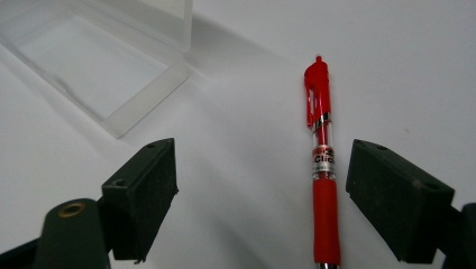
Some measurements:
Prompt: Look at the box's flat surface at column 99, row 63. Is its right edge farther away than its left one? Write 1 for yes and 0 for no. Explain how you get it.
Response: Normal (right, down, forward): x=-0.09, y=-0.52, z=-0.85
Result: 0

